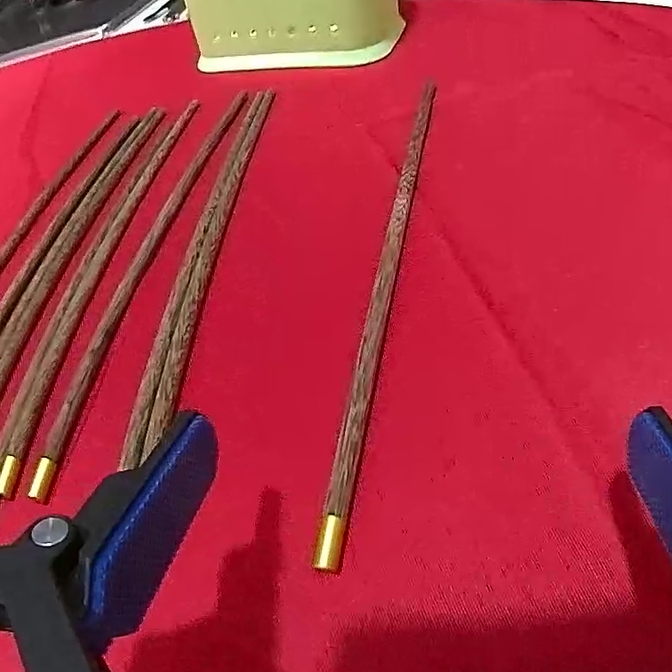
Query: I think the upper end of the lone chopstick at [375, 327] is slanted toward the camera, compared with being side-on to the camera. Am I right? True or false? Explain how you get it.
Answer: Ends: upper [430, 83]; lower [325, 571]
Axis, lower to upper (right, down, forward): (0.22, -0.80, 0.56)
Result: False.
